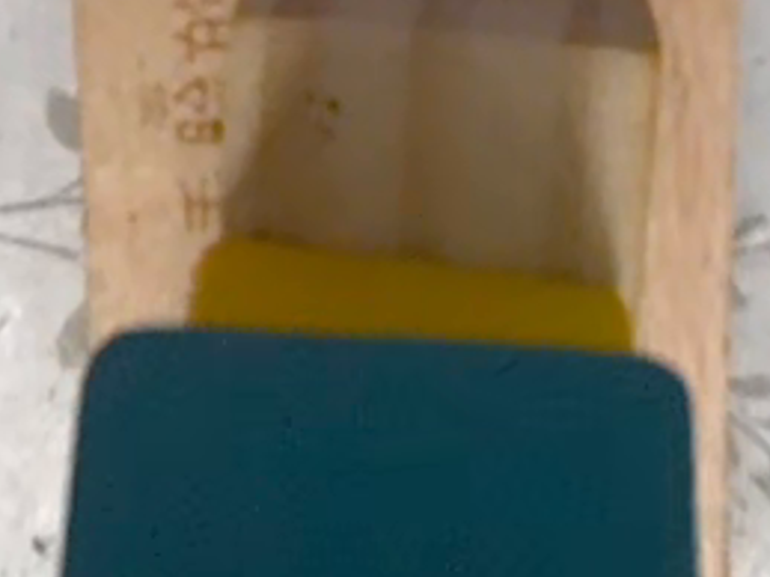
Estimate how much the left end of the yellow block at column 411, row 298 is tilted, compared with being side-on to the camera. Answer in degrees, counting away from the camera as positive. -5
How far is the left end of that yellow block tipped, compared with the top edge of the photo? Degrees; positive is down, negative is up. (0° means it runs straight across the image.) -6
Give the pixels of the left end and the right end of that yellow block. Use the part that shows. column 192, row 275 and column 632, row 322
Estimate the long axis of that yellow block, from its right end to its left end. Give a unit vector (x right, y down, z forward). (-0.99, -0.10, -0.08)
